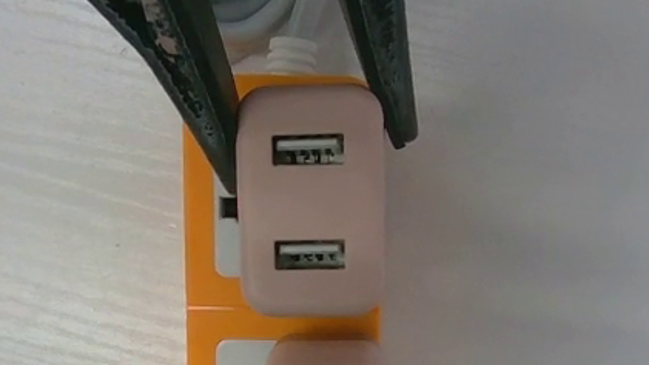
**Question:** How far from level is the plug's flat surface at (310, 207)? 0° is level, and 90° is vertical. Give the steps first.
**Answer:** Normal (right, down, forward): [-0.02, -0.07, -1.00]
Up: [0.00, -0.09, -1.00]
Result: 1°.

